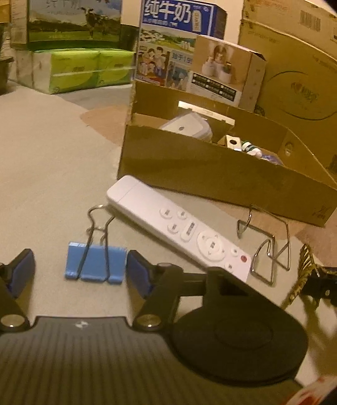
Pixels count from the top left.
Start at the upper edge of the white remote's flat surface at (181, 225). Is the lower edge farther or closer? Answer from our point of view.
Closer.
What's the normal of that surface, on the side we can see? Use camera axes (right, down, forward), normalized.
[0.35, -0.65, -0.67]
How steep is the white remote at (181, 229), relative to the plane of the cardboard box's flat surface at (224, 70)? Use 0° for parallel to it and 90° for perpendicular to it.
20 degrees.
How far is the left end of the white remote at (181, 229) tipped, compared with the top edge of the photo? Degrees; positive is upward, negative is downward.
32
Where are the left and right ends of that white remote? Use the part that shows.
(110, 186) and (251, 272)
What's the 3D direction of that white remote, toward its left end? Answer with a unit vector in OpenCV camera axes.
[-0.87, -0.50, 0.03]
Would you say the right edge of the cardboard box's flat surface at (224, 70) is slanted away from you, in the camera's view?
No.
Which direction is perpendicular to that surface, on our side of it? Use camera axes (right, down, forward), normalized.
[-0.62, 0.35, -0.71]
